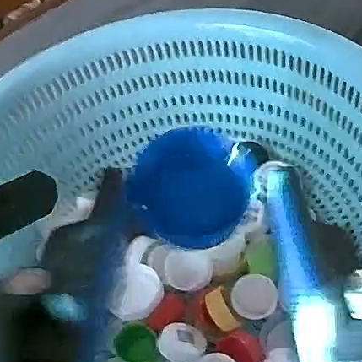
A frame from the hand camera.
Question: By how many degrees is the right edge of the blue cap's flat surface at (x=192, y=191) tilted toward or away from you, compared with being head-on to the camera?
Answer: 0 degrees

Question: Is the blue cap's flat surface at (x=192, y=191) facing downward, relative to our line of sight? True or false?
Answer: False

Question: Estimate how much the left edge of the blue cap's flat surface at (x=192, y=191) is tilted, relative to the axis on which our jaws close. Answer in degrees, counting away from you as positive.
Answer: 0

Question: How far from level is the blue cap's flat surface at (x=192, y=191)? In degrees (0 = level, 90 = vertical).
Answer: 27 degrees

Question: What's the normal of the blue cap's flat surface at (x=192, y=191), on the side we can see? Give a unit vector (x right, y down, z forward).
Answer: x=-0.02, y=-0.17, z=-0.98

